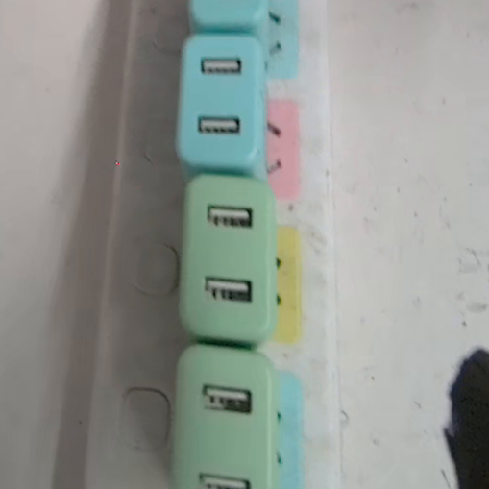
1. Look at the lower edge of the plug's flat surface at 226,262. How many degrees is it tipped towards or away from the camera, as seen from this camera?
Towards by 5°.
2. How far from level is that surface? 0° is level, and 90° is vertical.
2°.
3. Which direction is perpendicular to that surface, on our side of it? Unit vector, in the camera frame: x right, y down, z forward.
x=0.01, y=-0.11, z=-0.99
